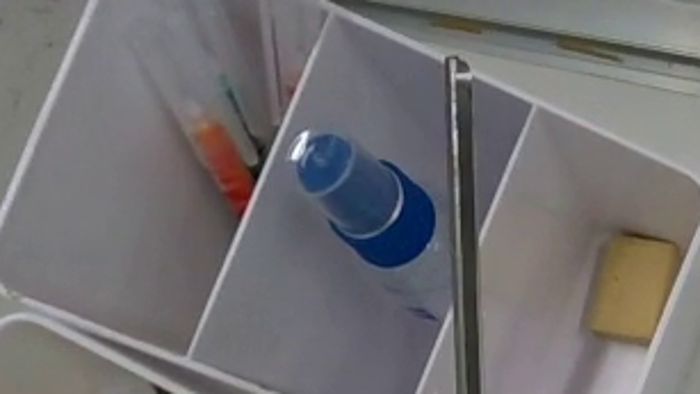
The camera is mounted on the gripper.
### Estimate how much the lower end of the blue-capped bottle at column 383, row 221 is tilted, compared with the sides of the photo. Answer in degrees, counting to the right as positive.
37

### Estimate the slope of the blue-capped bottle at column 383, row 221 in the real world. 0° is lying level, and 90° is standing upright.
76 deg

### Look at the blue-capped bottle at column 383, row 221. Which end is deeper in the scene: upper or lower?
the lower end

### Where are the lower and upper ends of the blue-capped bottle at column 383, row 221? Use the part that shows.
column 450, row 312 and column 311, row 125

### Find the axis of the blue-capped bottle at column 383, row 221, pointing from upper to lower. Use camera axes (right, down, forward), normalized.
x=0.43, y=0.56, z=0.70

